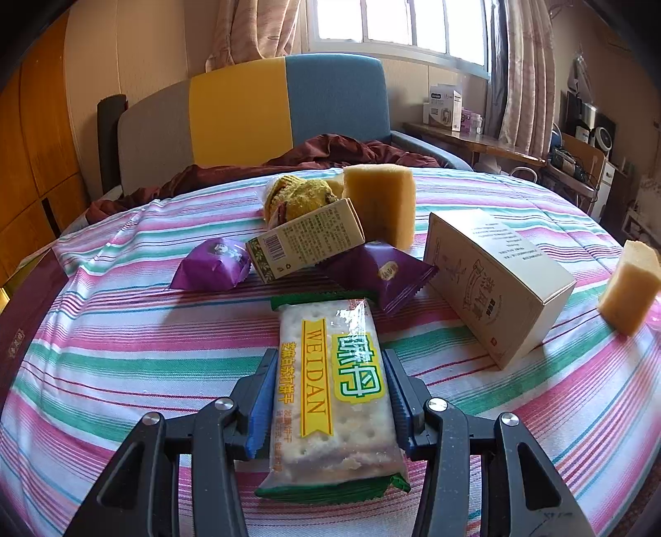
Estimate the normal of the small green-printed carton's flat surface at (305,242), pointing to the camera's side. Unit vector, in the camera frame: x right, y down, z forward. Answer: [-0.02, 0.20, -0.98]
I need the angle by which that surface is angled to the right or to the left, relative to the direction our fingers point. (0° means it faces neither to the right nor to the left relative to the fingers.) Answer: Left by 2 degrees.
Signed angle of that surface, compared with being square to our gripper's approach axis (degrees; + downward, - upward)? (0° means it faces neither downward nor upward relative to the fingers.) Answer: 1
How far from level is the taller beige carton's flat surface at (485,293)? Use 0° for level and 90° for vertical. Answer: 88 degrees.
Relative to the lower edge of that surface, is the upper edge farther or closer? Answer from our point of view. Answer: Closer.
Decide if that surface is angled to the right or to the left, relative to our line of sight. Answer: Left.
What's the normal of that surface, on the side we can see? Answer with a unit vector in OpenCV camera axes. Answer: [-0.96, 0.15, -0.22]
